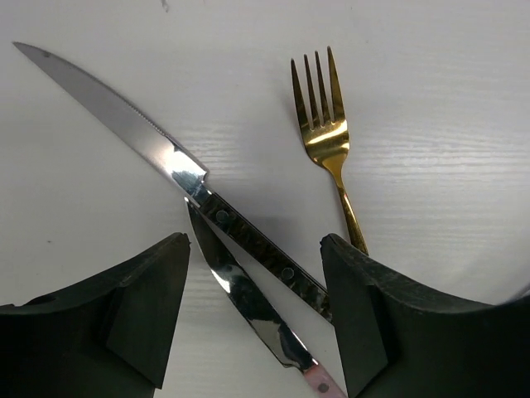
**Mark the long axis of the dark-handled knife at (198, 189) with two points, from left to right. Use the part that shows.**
(26, 31) and (336, 316)

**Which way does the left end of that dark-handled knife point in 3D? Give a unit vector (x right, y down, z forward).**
[-0.73, -0.68, -0.06]

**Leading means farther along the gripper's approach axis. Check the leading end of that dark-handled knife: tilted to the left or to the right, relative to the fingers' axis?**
left

